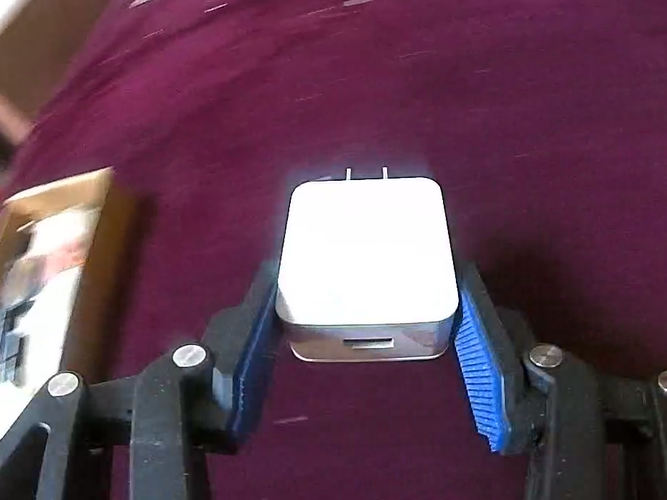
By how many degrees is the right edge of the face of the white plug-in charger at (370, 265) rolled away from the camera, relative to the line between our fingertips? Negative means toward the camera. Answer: -4
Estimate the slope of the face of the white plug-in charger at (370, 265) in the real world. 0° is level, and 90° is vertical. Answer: 19°
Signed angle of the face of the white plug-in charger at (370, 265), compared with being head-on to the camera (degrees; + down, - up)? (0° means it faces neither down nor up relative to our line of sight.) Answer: -22
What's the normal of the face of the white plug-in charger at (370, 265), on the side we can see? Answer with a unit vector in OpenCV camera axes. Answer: (-0.13, -0.41, -0.90)
